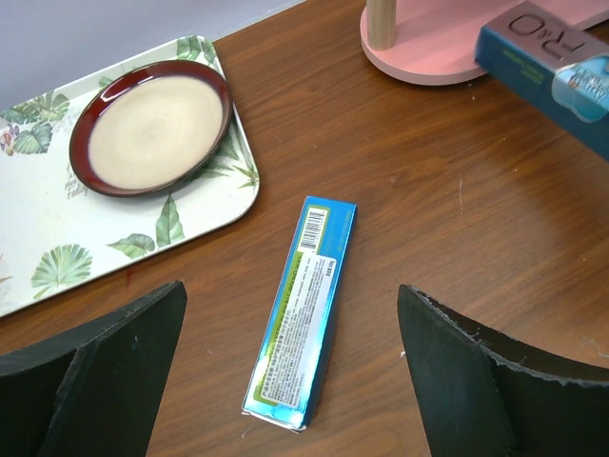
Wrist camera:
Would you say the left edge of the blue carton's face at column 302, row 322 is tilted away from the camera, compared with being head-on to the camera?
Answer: Yep.
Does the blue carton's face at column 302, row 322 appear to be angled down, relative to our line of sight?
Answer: Nope.
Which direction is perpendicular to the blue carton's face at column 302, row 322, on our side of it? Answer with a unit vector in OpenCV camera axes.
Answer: (-0.17, -0.41, -0.90)
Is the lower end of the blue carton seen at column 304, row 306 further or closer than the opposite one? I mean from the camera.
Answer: Closer.
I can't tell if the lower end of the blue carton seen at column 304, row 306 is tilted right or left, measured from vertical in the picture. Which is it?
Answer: Left.
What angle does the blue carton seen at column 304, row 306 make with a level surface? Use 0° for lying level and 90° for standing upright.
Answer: 0°.
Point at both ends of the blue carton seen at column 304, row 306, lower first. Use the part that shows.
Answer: column 278, row 427 and column 328, row 198
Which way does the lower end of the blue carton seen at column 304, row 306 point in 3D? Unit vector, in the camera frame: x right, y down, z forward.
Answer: (-0.21, 0.90, -0.37)
